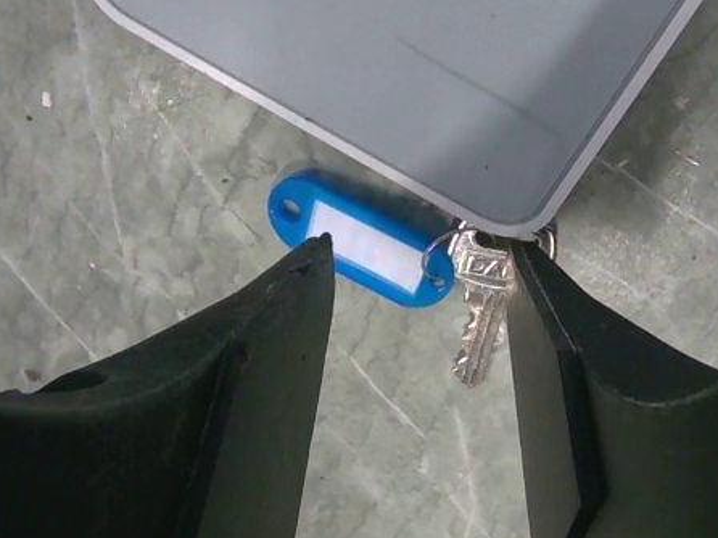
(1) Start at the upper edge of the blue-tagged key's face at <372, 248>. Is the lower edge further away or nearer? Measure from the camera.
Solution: further away
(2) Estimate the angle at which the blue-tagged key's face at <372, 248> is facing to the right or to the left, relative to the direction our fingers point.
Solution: left by 16°
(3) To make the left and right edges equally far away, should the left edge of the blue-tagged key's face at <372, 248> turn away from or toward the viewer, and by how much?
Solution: turn it toward the viewer by 23°
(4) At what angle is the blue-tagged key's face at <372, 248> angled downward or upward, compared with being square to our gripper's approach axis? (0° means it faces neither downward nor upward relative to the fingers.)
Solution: up by 25°
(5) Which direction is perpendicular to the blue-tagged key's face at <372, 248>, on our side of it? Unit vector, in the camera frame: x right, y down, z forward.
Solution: x=-0.36, y=0.52, z=-0.77
